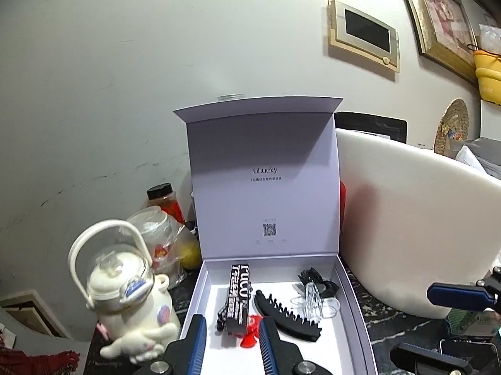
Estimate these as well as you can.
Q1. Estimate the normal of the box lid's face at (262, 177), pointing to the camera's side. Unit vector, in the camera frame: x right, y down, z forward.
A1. (-0.06, 0.05, -1.00)

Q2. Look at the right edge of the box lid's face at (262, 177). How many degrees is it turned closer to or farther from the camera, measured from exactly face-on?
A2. 1° closer to the camera

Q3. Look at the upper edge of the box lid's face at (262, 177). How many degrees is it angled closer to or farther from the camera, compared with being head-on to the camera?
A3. 1° closer to the camera

